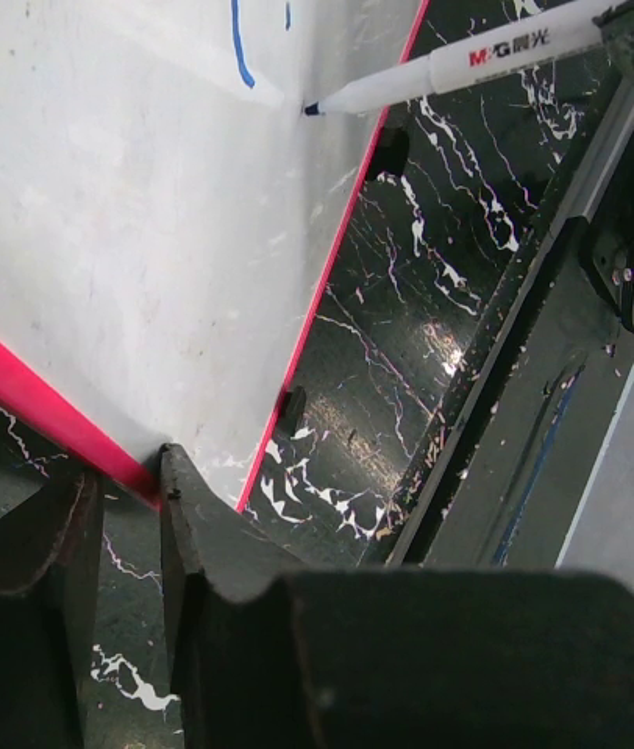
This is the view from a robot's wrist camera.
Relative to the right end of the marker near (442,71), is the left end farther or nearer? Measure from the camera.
farther
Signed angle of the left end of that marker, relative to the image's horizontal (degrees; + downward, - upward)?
17
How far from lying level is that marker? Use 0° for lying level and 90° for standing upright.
79°
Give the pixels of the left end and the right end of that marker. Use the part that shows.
(305,112) and (618,16)
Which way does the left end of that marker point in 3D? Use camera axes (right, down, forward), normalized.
[-0.80, -0.09, 0.59]
